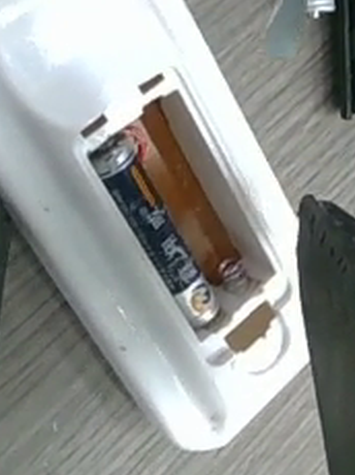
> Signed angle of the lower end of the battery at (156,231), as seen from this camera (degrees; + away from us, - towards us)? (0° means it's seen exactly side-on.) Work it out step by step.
Ends: lower (209,323); upper (104,142)
Axis, upper to lower (right, down, forward): [0.44, 0.77, 0.46]
Result: 27
